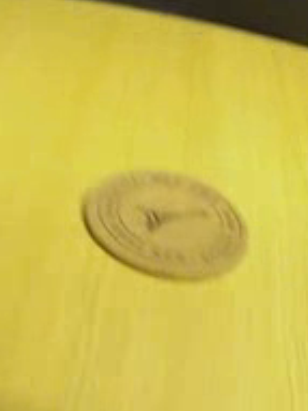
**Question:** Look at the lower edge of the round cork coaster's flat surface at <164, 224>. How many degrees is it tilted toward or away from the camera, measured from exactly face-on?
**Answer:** toward the camera by 50 degrees

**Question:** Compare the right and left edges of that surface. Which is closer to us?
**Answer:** the left edge

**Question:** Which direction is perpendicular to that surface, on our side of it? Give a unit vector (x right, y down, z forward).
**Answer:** x=0.22, y=-0.77, z=-0.60

